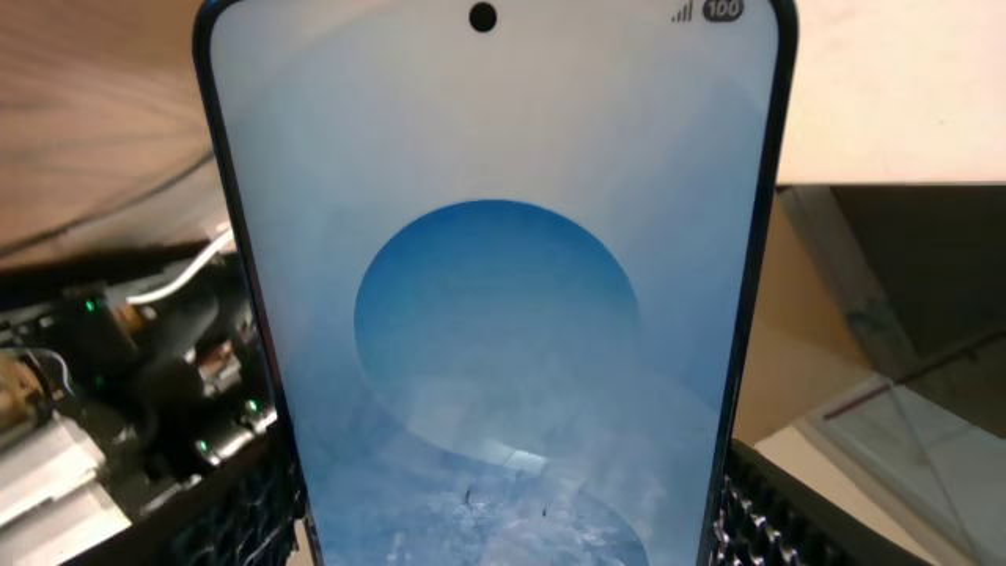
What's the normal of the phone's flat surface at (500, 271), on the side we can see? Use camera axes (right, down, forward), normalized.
[-0.05, 0.36, -0.93]
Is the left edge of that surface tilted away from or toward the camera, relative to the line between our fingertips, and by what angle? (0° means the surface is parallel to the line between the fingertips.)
Away from the camera by 2°.
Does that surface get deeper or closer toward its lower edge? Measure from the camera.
Deeper.
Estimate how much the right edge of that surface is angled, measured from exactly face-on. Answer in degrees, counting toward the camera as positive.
3
